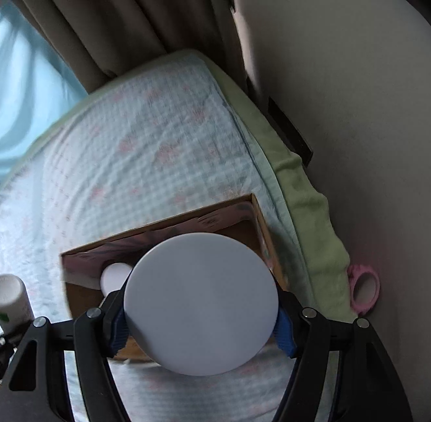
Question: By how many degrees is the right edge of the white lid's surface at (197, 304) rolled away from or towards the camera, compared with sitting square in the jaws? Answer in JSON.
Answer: {"direction": "towards", "degrees": 2}

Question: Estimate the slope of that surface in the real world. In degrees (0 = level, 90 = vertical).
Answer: 12 deg

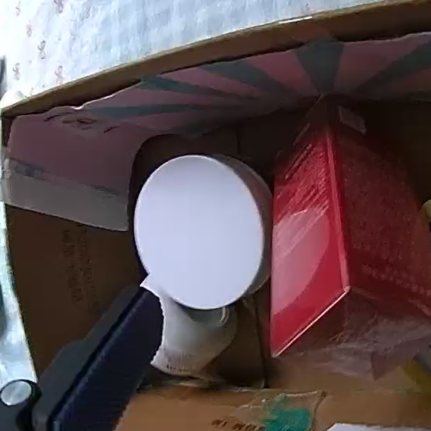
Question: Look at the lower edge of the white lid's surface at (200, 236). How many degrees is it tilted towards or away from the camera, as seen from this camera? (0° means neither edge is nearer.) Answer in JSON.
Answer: {"direction": "away", "degrees": 9}

